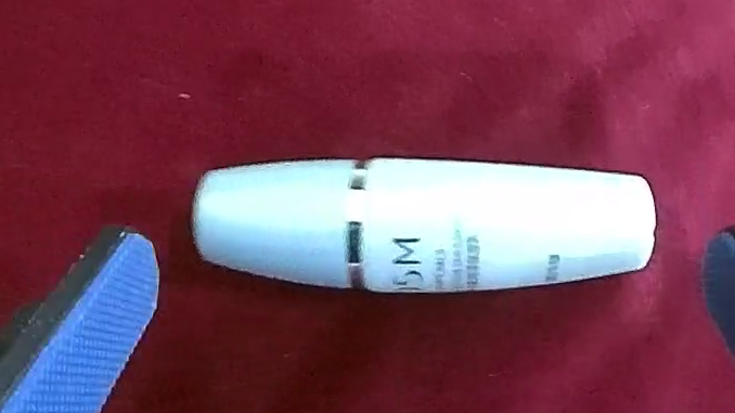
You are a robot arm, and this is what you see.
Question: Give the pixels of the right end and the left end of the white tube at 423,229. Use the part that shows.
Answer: 656,220 and 191,222

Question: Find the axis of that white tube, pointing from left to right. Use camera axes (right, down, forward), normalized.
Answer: (1.00, 0.01, -0.10)

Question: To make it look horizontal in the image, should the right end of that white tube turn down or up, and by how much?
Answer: 0 degrees.

